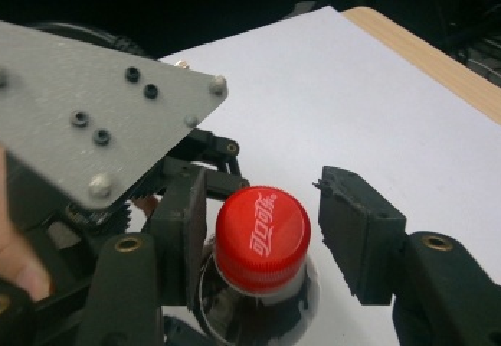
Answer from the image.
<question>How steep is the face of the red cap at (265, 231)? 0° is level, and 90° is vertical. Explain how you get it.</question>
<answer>Normal (right, down, forward): x=0.09, y=-0.50, z=-0.86
Up: x=0.02, y=-0.58, z=-0.81
Result: 7°</answer>
